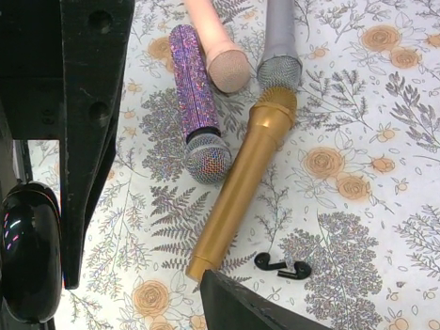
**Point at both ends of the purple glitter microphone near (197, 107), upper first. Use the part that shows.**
(181, 25) and (212, 184)

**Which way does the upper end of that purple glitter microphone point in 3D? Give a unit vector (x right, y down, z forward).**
[-0.18, -0.79, 0.58]

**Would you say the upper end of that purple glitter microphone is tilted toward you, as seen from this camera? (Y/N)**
N

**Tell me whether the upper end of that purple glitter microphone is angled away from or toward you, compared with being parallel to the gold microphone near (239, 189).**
away

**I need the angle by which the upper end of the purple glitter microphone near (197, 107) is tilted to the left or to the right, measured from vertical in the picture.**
left by 11 degrees

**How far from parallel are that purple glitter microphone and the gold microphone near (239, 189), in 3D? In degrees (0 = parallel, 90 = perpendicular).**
35 degrees

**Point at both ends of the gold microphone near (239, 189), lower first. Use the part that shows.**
(195, 280) and (287, 89)

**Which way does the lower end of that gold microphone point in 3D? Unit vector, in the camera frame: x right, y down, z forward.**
[-0.39, 0.83, -0.40]

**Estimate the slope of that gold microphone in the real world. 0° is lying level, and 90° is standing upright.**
4 degrees

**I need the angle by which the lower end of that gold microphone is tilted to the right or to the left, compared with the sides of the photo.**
left by 26 degrees

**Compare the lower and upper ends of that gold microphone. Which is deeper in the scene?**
upper

